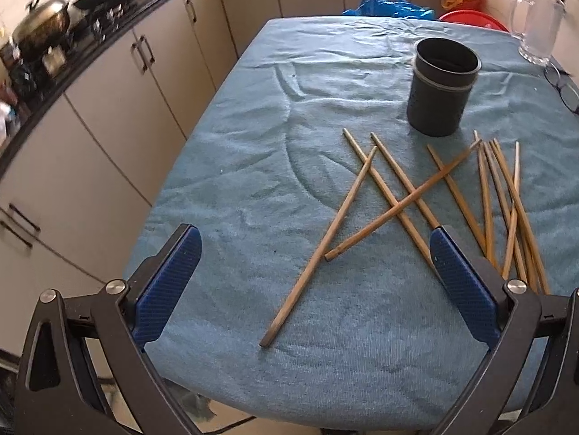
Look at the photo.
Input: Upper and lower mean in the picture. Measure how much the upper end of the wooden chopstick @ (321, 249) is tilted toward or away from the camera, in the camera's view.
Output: Away by 20°.
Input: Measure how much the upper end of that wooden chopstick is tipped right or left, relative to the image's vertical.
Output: Right by 30°.
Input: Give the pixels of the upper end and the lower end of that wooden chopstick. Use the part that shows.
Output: (375, 147) and (262, 346)
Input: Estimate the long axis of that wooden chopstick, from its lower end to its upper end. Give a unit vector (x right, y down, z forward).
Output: (0.51, -0.79, 0.33)
